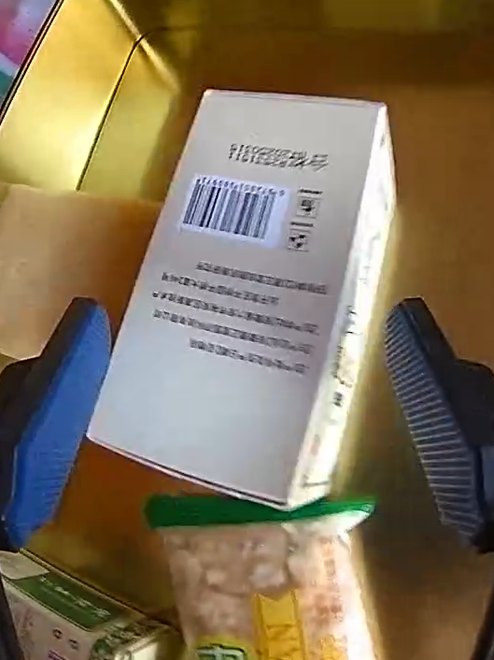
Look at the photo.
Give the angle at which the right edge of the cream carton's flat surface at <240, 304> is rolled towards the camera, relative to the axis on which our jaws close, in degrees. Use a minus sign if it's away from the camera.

16

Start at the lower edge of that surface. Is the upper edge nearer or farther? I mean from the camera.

farther

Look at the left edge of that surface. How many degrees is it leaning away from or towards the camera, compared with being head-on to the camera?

16 degrees away

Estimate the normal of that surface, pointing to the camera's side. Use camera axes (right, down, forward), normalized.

[-0.26, -0.21, -0.94]

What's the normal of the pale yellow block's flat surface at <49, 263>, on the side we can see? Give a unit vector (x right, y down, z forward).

[-0.31, -0.18, -0.93]

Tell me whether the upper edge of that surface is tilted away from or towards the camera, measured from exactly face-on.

away

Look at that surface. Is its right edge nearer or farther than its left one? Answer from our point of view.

nearer

